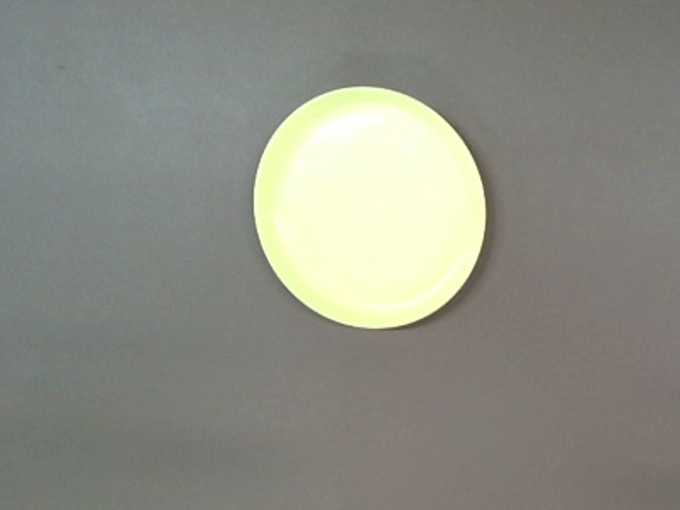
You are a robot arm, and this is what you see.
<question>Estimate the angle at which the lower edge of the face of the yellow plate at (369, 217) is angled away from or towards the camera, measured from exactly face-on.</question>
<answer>0 degrees</answer>
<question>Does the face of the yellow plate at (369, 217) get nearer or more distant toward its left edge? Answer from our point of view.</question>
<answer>More distant</answer>
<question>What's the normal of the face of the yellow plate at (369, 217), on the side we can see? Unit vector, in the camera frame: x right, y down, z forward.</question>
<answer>x=-0.25, y=0.05, z=-0.97</answer>
